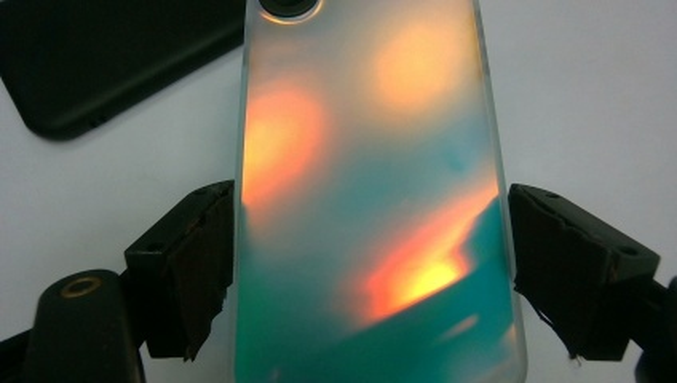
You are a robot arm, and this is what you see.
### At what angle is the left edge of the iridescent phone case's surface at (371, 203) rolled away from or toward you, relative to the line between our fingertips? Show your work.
Normal (right, down, forward): x=0.04, y=-0.22, z=-0.97
Line between the fingertips: x=1.00, y=0.01, z=0.00
Result: 2 degrees toward

